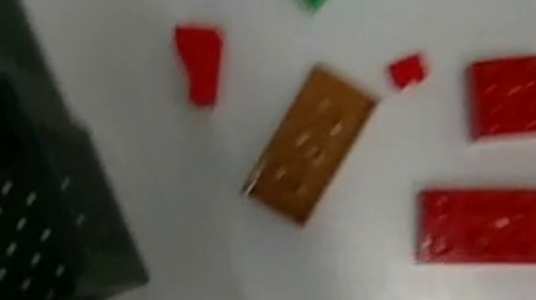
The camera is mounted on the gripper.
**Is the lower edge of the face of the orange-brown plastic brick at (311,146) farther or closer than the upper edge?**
closer

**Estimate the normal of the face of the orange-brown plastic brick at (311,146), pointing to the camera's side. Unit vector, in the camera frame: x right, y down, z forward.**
[-0.05, -0.14, -0.99]

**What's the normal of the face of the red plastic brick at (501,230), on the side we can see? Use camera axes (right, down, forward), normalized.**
[-0.08, -0.19, -0.98]

